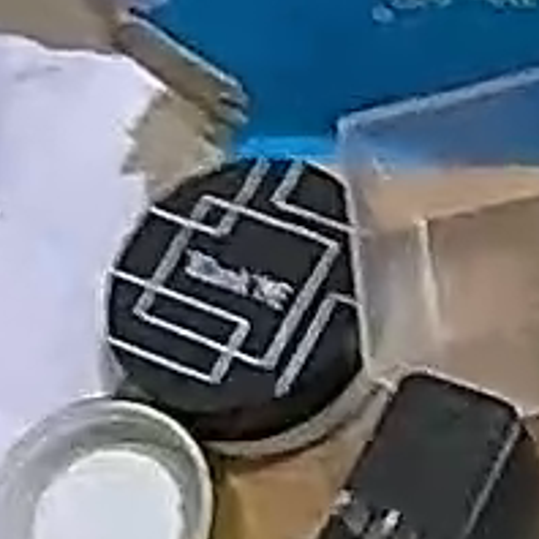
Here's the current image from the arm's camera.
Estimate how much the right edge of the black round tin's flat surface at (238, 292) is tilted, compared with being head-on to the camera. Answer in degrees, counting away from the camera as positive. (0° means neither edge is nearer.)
-22
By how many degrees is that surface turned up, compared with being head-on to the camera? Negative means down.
30
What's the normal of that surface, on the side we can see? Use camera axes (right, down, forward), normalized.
(-0.32, -0.48, -0.82)
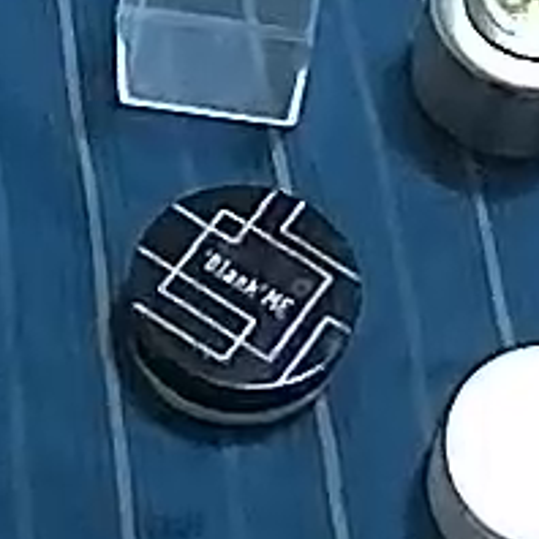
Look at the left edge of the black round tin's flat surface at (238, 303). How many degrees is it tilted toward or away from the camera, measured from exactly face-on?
toward the camera by 5°
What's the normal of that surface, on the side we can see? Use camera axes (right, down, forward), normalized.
(0.10, -0.45, -0.89)
